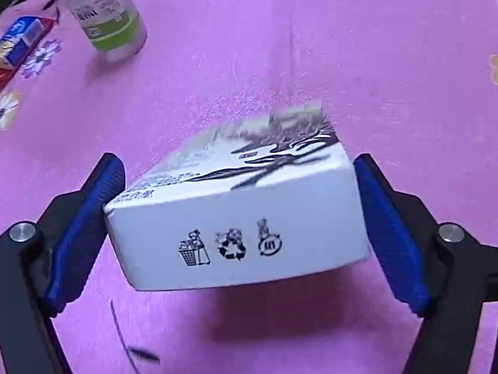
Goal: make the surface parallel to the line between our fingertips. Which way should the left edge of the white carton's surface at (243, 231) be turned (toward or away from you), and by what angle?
turn it toward me by 4 degrees
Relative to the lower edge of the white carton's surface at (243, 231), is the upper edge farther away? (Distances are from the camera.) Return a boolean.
false
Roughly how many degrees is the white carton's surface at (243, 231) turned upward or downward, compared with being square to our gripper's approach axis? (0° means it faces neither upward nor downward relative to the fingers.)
upward by 19 degrees
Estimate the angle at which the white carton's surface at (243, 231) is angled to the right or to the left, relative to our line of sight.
to the left by 3 degrees
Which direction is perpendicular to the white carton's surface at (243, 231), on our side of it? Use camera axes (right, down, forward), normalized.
(-0.04, 0.26, -0.96)
